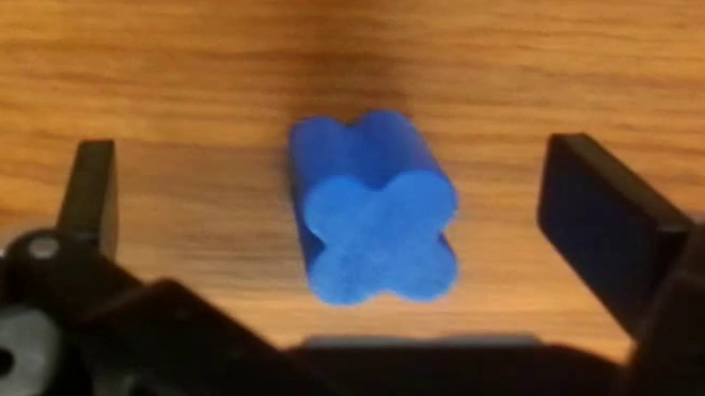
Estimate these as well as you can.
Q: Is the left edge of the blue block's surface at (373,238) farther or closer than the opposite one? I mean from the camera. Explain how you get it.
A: Normal (right, down, forward): [0.14, 0.48, -0.87]
Result: Closer.
